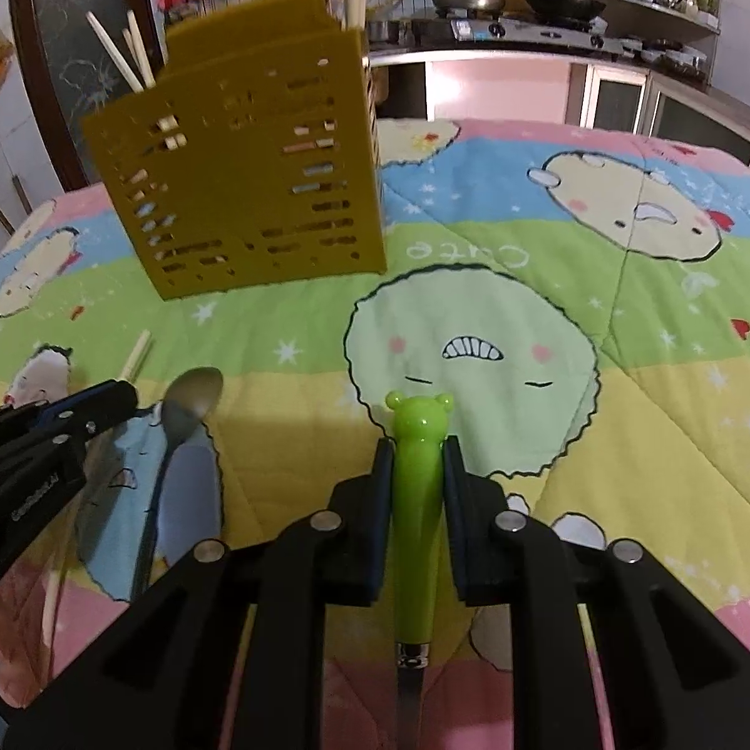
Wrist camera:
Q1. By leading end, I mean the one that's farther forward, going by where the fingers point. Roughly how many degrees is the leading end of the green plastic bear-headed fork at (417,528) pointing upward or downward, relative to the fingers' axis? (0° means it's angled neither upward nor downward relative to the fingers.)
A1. Upward by 60°

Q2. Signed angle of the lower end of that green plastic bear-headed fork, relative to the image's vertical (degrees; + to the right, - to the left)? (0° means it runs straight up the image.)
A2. -2

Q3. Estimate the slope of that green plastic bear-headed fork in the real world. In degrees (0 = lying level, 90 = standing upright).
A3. 22°

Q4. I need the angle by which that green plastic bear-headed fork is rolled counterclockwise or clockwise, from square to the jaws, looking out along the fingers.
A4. Clockwise by 2°

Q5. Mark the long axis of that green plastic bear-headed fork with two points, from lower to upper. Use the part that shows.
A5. (413,661) and (420,392)

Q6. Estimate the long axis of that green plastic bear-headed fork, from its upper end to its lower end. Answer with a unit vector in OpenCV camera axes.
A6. x=-0.05, y=0.98, z=-0.19

